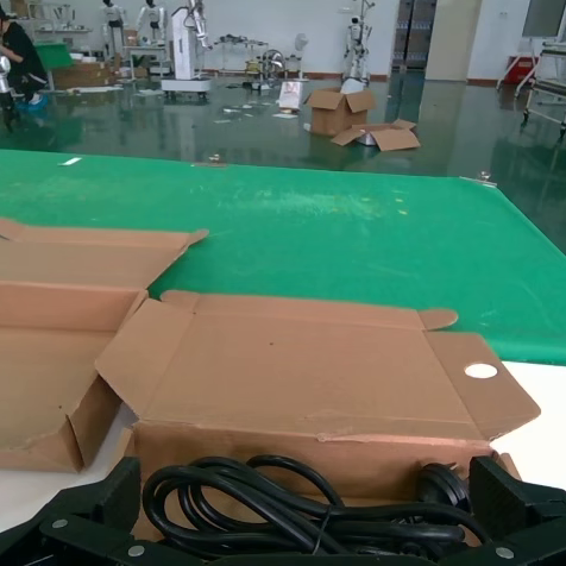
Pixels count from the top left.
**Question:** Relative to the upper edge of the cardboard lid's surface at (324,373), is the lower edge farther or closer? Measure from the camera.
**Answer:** closer

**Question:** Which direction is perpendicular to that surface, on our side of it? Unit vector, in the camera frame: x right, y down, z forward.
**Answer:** [0.04, -0.92, -0.38]

